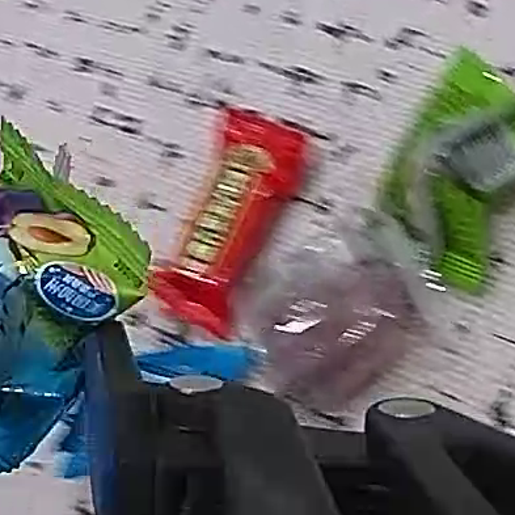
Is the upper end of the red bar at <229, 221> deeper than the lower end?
Yes

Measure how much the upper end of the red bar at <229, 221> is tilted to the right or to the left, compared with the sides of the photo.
25° right

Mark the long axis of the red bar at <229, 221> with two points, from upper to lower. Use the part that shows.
<276, 118> and <180, 323>

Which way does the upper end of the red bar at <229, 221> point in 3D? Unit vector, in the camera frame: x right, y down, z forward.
[0.41, -0.89, 0.17]

